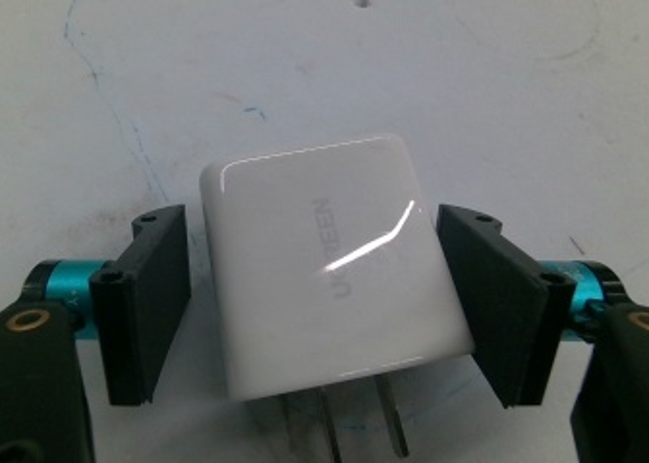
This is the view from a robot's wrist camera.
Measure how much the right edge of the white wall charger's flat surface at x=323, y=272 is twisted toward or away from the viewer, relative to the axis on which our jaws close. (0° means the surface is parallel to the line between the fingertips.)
0°
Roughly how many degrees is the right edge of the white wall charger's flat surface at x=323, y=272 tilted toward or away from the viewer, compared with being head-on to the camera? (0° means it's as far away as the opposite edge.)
away by 7°
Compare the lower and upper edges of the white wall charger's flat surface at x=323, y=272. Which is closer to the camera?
lower
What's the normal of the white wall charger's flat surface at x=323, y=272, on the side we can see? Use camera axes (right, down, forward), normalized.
x=0.11, y=-0.33, z=-0.94
